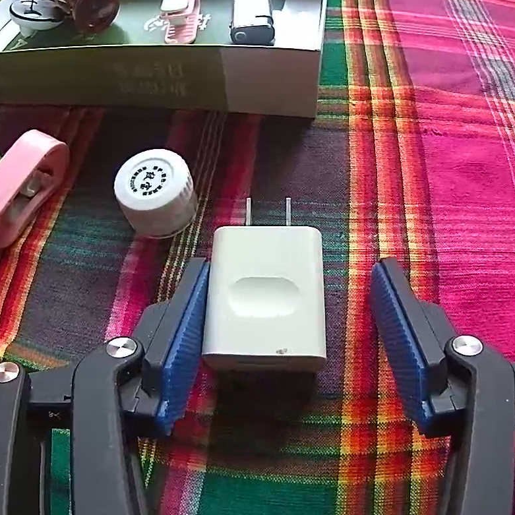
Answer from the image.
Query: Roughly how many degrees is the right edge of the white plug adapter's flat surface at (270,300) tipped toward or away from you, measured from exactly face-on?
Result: Toward me by 4°
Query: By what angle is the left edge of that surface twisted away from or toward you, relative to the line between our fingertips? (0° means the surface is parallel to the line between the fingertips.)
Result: Away from me by 1°
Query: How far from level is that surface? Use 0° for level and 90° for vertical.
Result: 1°
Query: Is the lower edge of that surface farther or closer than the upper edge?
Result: Closer
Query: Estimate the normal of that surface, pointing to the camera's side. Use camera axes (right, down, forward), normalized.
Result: [-0.08, -0.45, -0.89]
